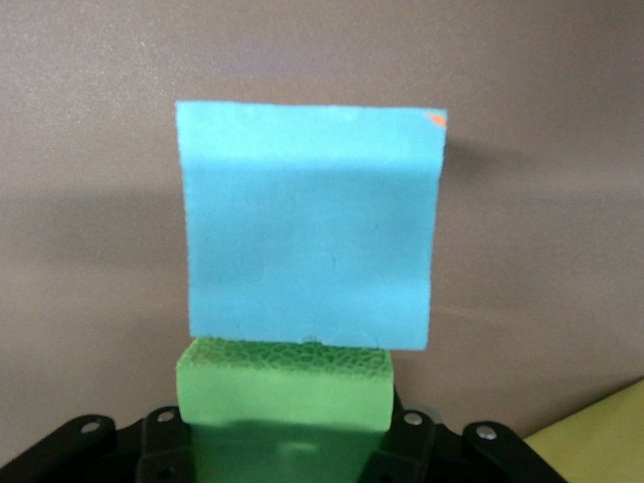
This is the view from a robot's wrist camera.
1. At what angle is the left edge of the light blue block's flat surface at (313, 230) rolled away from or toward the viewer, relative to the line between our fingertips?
3° away
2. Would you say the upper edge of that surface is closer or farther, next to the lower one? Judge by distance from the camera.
closer
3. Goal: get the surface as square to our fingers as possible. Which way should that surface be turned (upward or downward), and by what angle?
turn it 10° up
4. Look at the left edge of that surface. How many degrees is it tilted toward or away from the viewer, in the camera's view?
4° away
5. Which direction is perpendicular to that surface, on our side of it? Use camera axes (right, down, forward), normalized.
x=-0.05, y=0.25, z=-0.97
